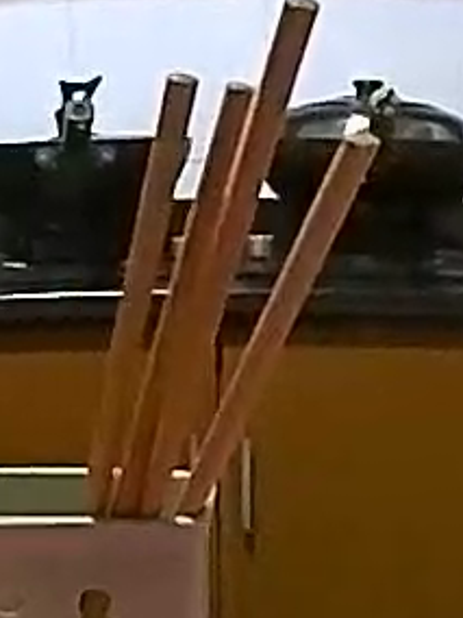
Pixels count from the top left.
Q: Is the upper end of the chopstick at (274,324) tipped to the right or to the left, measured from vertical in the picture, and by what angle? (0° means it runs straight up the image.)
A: 25 degrees to the right.
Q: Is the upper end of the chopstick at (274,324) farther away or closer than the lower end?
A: Closer.
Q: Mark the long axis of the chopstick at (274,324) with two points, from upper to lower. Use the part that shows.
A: (368,128) and (182,523)
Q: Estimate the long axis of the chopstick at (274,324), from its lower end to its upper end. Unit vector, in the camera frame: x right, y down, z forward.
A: x=0.37, y=-0.83, z=-0.41
